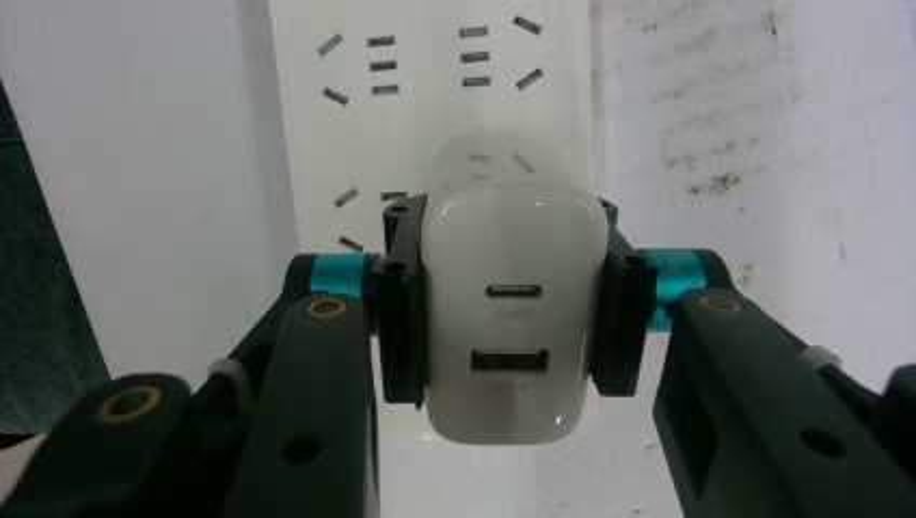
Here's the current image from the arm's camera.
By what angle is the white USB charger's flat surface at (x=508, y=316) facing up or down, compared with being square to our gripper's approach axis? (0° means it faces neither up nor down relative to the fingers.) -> 1° down
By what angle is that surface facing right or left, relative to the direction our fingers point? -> 1° left
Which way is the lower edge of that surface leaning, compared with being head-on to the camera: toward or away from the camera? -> away
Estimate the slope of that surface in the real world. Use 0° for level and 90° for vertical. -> 9°
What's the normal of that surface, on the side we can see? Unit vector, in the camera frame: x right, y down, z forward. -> [-0.01, 0.32, -0.95]
